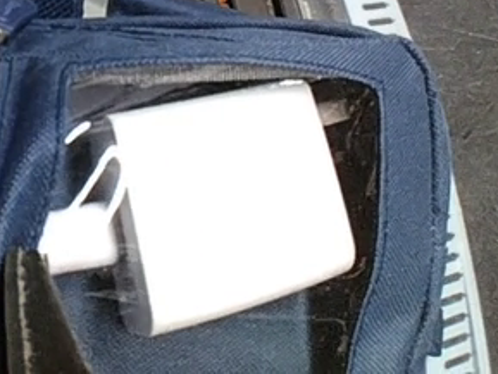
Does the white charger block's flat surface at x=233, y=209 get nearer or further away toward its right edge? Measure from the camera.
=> Further away
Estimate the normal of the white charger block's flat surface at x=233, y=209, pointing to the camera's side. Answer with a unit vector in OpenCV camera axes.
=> x=0.39, y=-0.15, z=-0.91
